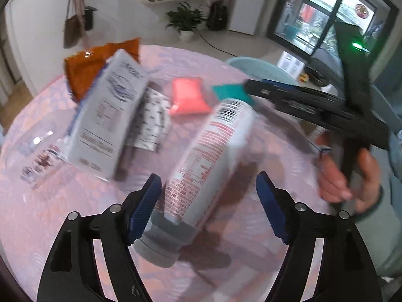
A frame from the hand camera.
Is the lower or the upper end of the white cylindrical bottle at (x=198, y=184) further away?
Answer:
the upper end
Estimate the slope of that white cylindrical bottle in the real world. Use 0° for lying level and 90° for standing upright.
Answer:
10°
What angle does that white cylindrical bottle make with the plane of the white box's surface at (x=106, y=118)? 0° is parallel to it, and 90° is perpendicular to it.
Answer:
18°
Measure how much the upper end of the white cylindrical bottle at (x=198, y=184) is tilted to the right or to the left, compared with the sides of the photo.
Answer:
to the right by 30°
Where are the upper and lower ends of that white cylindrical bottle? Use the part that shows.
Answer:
(x=243, y=101) and (x=151, y=262)
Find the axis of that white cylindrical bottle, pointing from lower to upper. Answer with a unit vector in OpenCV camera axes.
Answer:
x=0.49, y=-0.83, z=0.28
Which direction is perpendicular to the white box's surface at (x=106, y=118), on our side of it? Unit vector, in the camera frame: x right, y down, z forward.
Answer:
x=0.87, y=-0.03, z=-0.49
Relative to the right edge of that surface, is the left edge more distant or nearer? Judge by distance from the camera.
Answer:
nearer
